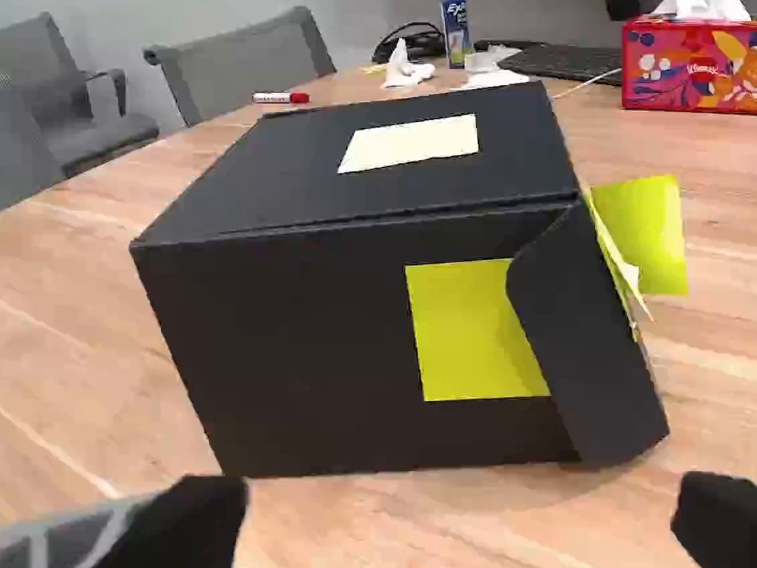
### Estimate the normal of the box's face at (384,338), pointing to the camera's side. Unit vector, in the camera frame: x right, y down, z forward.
[-0.14, 0.49, -0.86]

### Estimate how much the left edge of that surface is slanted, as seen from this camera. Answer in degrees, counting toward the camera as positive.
-9

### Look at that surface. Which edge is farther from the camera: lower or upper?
lower

